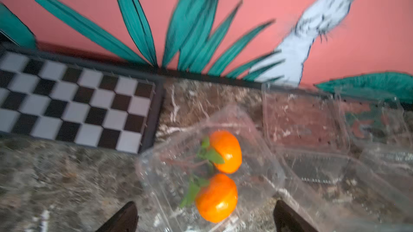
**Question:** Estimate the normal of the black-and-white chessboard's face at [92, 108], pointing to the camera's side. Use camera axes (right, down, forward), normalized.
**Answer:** [0.16, -0.35, -0.92]

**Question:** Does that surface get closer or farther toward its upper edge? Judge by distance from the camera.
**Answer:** Farther.

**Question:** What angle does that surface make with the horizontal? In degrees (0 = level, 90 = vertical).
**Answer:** 1 degree.

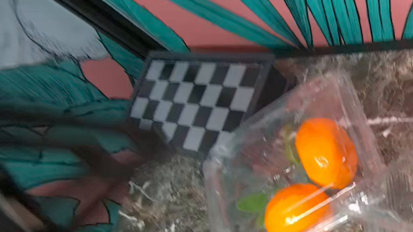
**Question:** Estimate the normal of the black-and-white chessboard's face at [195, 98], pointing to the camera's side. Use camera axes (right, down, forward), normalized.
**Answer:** [-0.75, -0.46, -0.48]

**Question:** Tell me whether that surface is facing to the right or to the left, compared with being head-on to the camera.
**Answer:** Left.

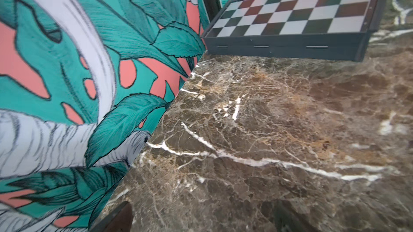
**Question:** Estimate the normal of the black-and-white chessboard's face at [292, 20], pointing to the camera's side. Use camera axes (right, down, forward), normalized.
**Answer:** [-0.38, -0.54, -0.75]

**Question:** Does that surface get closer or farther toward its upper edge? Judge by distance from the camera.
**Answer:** Farther.

